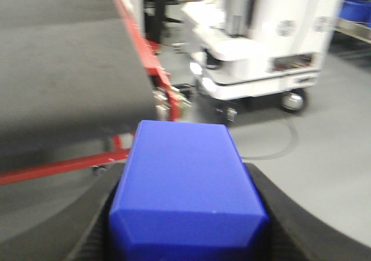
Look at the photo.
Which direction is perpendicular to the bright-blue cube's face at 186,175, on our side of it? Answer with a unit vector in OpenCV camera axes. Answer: x=0.07, y=-0.89, z=-0.45
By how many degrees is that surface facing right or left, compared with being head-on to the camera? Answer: right by 7 degrees
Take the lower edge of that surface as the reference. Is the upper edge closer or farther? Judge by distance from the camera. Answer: farther
